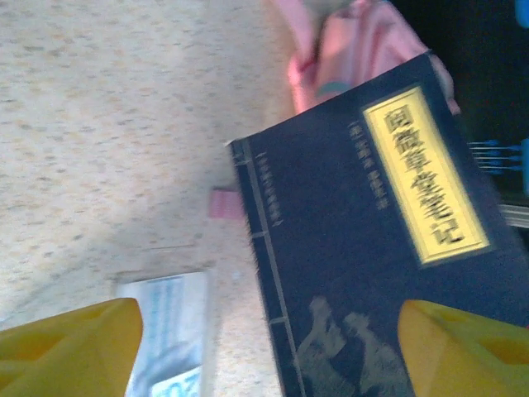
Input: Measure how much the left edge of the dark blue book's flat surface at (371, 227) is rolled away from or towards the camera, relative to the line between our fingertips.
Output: Away from the camera by 22°.
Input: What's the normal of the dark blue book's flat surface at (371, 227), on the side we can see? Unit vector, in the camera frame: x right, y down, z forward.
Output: [-0.40, -0.18, -0.90]
